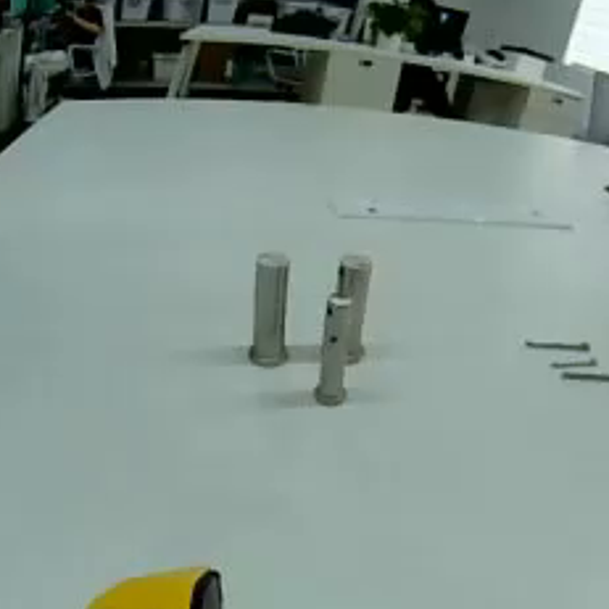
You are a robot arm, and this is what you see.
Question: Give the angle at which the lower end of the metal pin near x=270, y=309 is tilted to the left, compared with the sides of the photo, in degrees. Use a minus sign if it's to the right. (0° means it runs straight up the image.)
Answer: 3

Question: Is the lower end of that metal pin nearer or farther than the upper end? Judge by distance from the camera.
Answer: farther

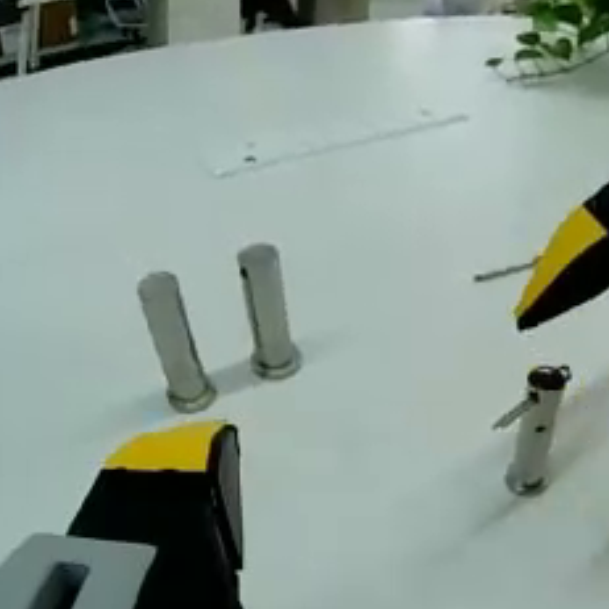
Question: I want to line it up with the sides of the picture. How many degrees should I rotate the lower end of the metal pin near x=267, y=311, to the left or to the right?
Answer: turn it 9° left

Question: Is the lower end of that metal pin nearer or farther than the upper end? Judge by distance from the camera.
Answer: farther

